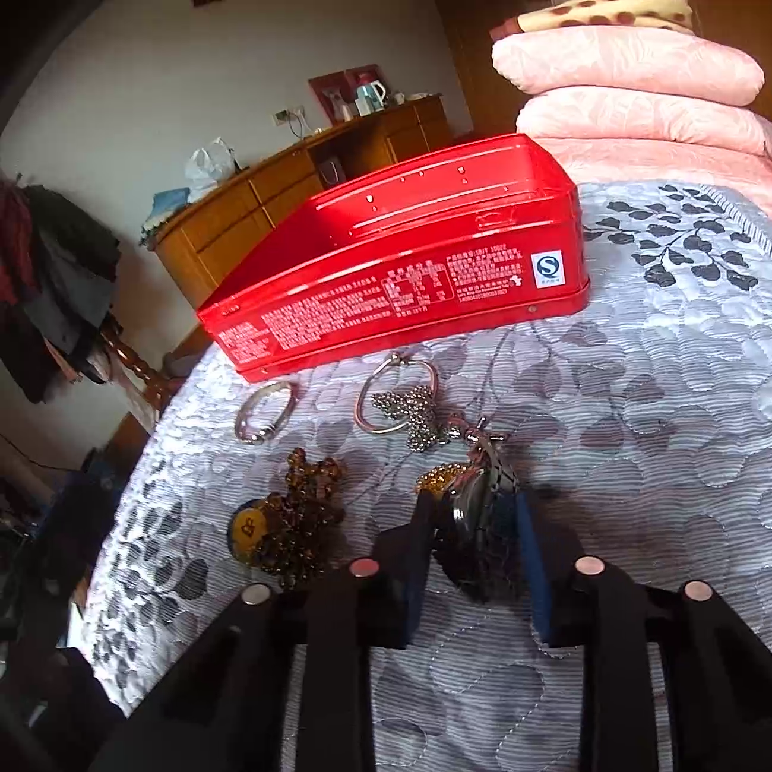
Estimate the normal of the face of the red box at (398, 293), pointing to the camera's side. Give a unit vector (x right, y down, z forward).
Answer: [-0.16, 0.72, -0.67]
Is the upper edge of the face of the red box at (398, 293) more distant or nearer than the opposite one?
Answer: Nearer
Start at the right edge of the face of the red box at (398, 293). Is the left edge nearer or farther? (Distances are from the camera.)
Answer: Farther
